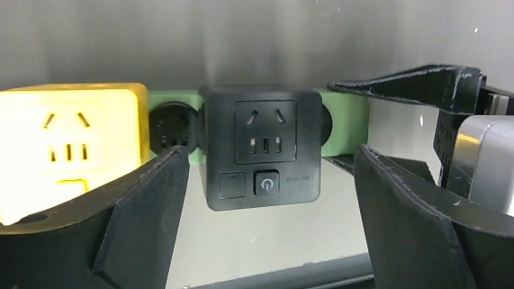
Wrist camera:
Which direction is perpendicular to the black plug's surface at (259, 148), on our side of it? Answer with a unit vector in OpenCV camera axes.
[0.21, 0.25, -0.95]
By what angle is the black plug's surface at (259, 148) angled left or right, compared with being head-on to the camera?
right by 13°
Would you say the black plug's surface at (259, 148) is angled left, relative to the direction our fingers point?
no
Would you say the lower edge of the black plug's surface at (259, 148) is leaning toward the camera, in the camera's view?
no
